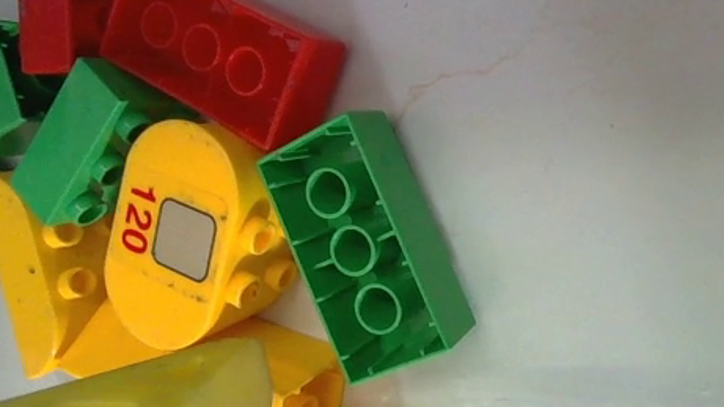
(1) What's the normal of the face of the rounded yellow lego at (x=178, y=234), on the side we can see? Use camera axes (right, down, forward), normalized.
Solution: x=-0.50, y=0.15, z=-0.85
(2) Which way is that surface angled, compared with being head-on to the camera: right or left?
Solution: Left.
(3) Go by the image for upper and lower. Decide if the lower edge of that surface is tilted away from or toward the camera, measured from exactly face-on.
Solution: Away from the camera.
